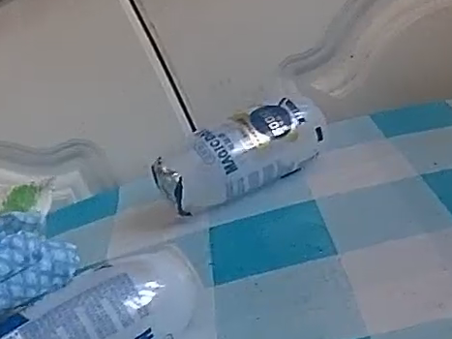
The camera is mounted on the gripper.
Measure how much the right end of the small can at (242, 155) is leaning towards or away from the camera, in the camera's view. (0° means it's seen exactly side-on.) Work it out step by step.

Ends: right (323, 117); left (162, 195)
Axis, left to right (right, down, forward): [0.84, -0.45, 0.29]
Result: 19 deg away

